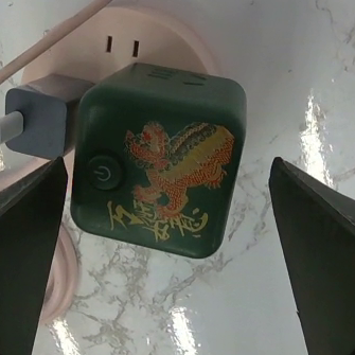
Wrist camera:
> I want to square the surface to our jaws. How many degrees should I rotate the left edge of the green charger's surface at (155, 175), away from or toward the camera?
turn it toward the camera by 10 degrees
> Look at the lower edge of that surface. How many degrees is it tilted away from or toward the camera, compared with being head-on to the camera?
away by 24 degrees
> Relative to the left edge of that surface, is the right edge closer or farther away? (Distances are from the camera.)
closer
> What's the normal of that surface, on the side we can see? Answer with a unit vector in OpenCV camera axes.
(-0.16, 0.40, -0.90)
